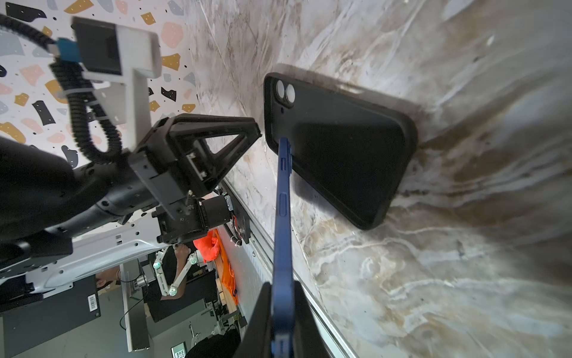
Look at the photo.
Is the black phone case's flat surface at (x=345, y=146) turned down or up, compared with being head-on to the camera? down
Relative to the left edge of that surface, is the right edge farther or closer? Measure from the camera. closer
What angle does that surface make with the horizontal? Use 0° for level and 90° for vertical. 1 degree
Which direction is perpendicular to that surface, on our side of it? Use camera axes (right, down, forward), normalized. [-0.84, 0.25, -0.47]
